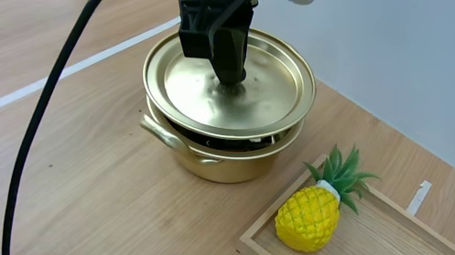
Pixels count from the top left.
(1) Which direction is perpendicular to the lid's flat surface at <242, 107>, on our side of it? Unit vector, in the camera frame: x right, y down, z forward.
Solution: x=0.08, y=-0.69, z=-0.72
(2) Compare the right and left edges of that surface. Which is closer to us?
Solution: left
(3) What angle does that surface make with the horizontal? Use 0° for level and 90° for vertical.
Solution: 1 degree
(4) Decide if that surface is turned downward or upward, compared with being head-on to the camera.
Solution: up
